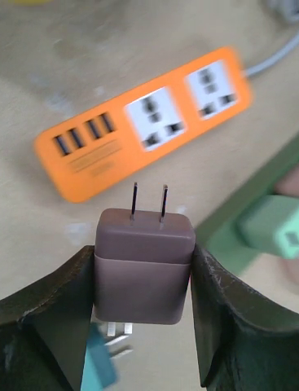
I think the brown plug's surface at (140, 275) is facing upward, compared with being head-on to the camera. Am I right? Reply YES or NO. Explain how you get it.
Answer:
Normal (right, down, forward): (0.06, 0.36, -0.93)
Result: NO
